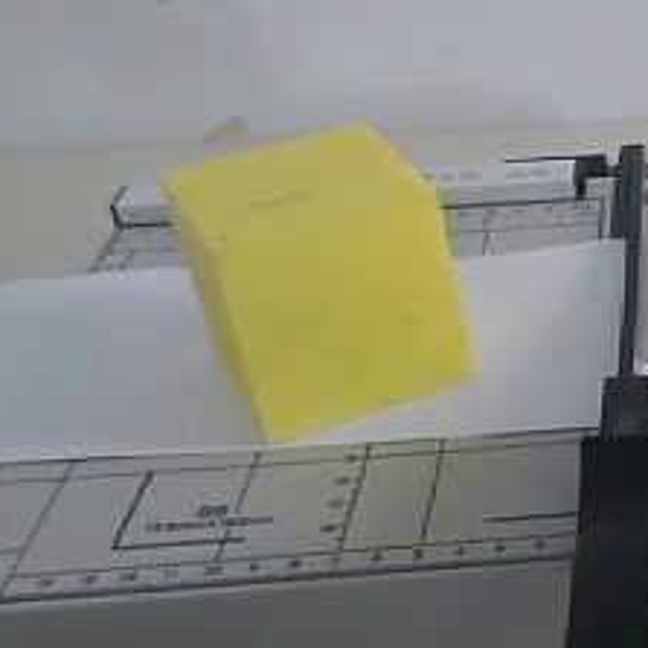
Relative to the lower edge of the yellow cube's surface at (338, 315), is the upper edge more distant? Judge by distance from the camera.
no
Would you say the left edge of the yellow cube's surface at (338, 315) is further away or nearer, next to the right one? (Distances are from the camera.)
nearer
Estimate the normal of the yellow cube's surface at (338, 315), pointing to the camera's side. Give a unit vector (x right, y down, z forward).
x=0.26, y=0.39, z=-0.88
